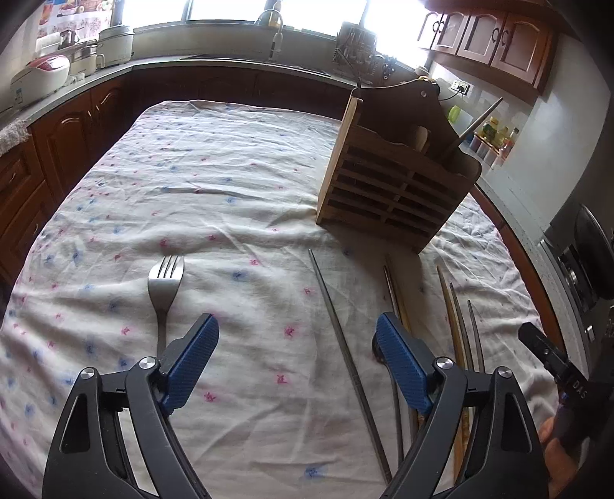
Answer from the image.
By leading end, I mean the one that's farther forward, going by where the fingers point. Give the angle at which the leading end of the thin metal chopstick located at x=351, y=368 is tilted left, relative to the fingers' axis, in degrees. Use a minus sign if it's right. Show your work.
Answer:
Ends: upper x=309, y=249; lower x=389, y=483
Axis, lower to upper (right, down, forward): x=-0.28, y=-0.77, z=0.57
Fingers: x=-0.06, y=-0.25, z=0.97
Result: 18
